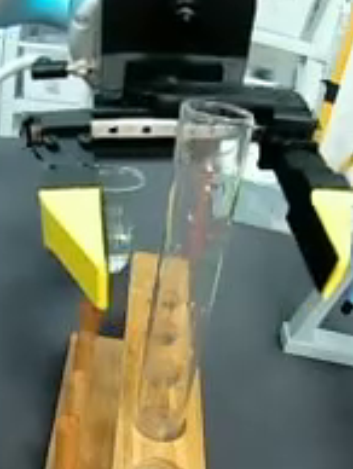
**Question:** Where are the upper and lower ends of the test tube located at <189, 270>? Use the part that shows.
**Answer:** <223, 102> and <151, 439>

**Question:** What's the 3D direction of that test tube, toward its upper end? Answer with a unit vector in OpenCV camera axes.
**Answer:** (0.17, -0.88, -0.45)

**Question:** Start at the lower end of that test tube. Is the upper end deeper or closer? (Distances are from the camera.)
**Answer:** closer

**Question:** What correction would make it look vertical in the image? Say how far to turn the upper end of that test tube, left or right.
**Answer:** turn it 12 degrees left

